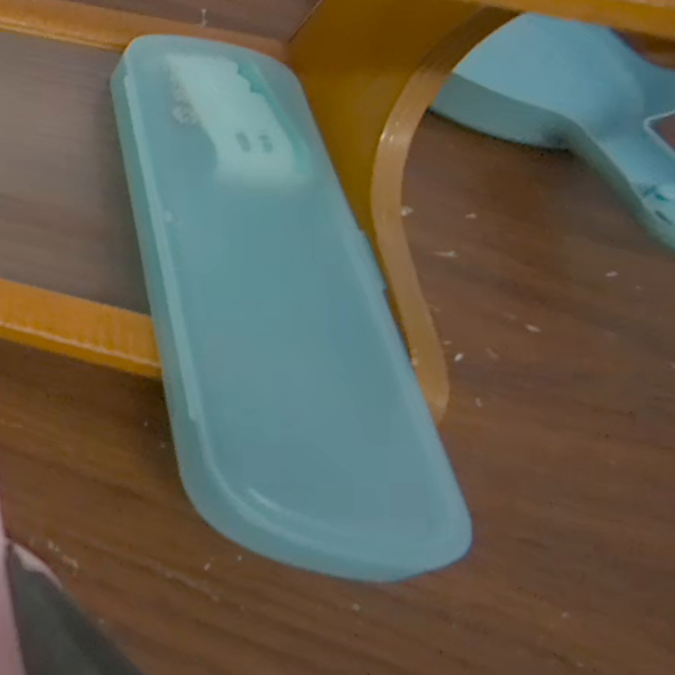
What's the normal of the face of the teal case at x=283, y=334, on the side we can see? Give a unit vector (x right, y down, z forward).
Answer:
(0.50, -0.55, -0.67)
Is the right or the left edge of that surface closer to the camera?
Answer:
The left edge.
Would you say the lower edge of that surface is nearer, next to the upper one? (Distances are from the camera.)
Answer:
Yep.
